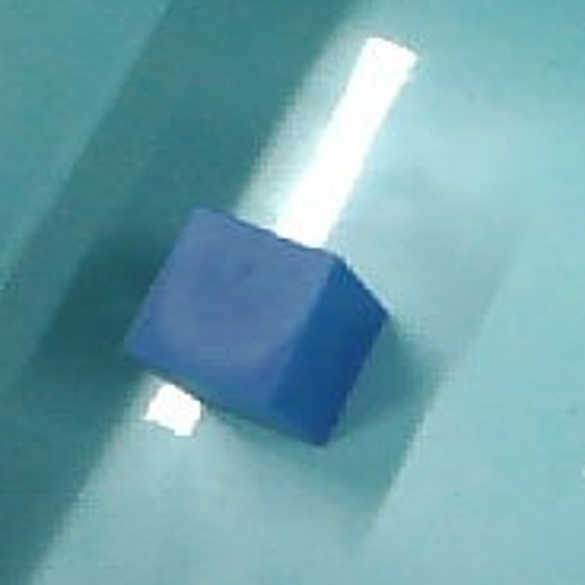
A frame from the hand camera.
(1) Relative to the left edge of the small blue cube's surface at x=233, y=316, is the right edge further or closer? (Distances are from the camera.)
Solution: closer
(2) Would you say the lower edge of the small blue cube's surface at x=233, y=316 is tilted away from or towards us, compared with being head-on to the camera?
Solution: towards us
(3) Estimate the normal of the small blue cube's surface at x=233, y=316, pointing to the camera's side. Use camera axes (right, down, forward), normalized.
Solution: (-0.34, -0.27, -0.90)
